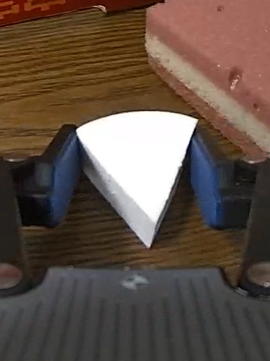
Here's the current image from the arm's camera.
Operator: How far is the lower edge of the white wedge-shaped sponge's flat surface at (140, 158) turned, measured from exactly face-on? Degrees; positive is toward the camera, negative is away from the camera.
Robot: 31
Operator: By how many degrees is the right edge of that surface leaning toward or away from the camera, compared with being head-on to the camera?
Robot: 0°
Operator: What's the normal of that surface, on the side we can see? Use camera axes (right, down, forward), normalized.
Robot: x=0.00, y=-0.47, z=-0.88
